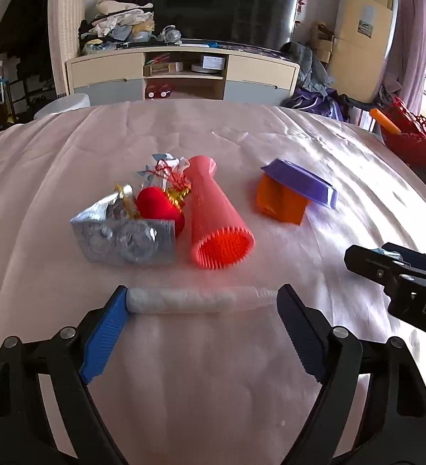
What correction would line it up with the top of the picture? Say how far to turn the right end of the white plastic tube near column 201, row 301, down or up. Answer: turn it 2 degrees down
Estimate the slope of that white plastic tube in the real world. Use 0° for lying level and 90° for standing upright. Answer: 5 degrees
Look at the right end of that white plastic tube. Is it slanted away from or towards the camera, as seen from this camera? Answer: away from the camera
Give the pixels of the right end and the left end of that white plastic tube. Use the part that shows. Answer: column 276, row 296 and column 126, row 300
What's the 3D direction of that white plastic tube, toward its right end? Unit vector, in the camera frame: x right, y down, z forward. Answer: [0.97, 0.03, 0.24]
